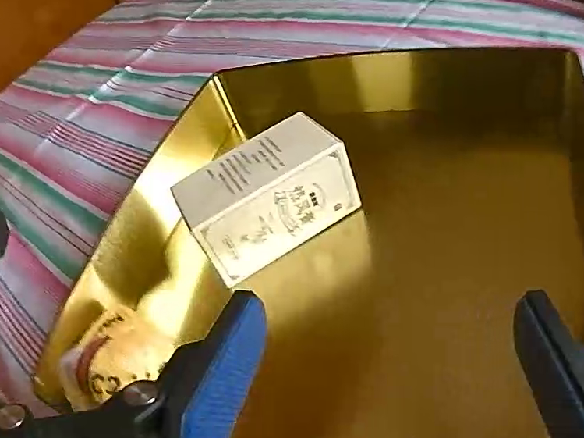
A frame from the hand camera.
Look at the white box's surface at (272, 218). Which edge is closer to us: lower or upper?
Upper.
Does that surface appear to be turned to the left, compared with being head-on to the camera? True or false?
False.
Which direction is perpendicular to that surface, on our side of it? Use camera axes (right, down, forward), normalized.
x=0.43, y=0.53, z=-0.73
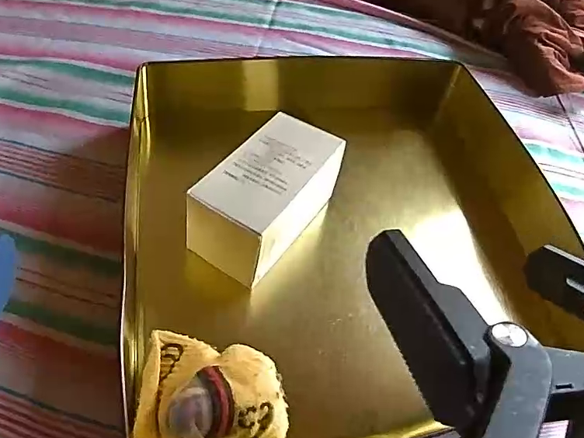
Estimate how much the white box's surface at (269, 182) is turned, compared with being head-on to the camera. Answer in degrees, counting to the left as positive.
-8
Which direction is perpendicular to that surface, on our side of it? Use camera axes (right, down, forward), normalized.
x=0.13, y=-0.65, z=-0.75
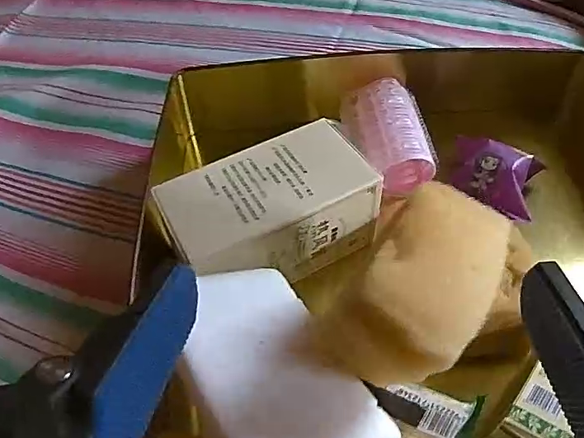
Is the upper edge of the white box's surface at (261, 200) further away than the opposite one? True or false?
True.
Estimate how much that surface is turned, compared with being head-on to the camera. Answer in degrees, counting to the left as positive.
5
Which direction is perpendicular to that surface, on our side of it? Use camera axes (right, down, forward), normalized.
x=-0.03, y=-0.61, z=-0.79
